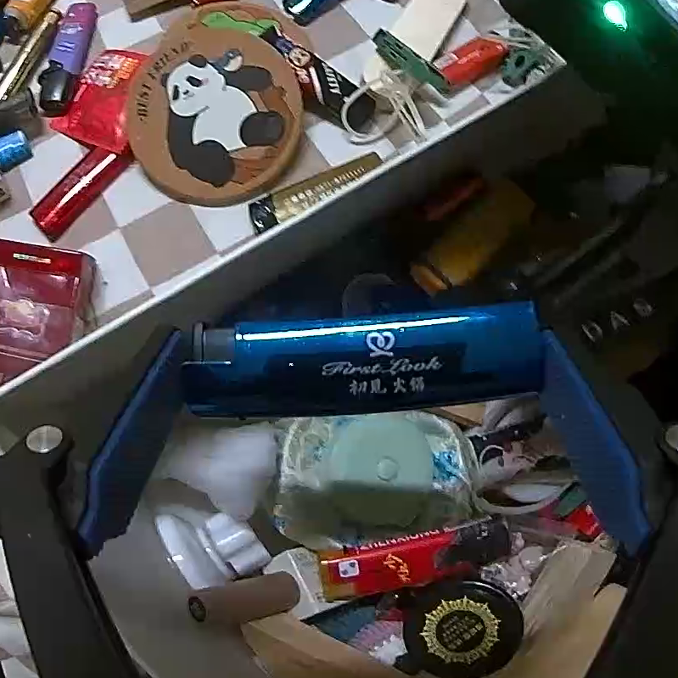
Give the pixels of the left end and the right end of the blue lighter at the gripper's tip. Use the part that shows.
column 182, row 378 and column 543, row 341
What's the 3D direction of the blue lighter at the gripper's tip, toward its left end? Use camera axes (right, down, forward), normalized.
[-0.99, 0.10, 0.05]
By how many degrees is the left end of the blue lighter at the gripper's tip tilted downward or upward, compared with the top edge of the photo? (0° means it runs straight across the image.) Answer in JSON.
{"direction": "down", "degrees": 6}
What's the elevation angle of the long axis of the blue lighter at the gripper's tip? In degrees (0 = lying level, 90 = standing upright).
12 deg
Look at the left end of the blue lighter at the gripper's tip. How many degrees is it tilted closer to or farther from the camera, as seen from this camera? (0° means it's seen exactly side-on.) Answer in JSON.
{"direction": "farther", "degrees": 1}
